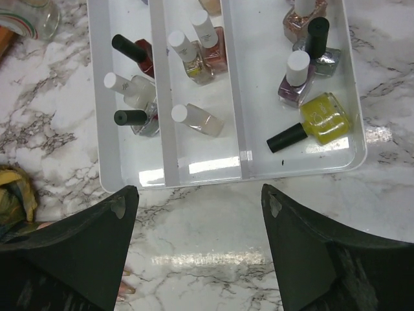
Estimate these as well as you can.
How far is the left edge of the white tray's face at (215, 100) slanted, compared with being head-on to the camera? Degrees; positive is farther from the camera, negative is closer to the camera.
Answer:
19
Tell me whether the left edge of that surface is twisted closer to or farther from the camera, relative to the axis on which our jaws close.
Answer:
farther
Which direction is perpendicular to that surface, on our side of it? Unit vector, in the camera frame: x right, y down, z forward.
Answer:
[-0.35, -0.03, -0.93]
